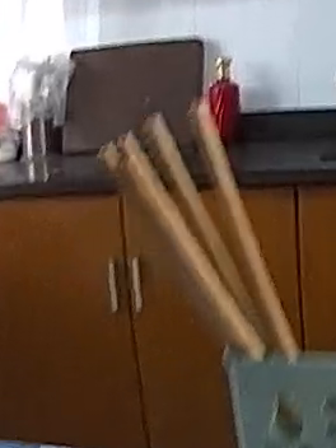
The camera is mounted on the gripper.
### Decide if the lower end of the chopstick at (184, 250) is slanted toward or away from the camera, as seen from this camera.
away from the camera

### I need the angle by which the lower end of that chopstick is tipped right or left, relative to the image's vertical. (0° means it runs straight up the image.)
31° right

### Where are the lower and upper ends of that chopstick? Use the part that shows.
(255, 361) and (119, 137)

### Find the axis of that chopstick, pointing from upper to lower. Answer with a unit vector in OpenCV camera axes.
(0.51, 0.82, 0.26)

